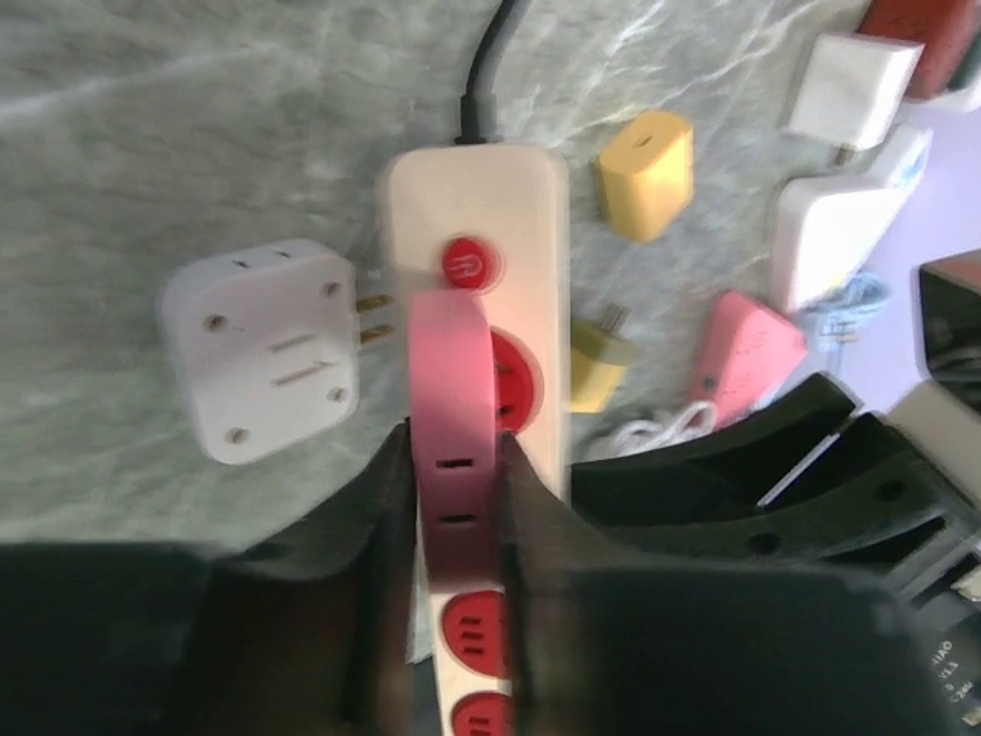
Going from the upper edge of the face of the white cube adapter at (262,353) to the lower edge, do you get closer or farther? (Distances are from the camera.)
Farther.
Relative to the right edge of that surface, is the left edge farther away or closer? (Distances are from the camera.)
Closer.
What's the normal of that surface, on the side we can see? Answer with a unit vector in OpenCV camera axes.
x=0.69, y=0.43, z=-0.58
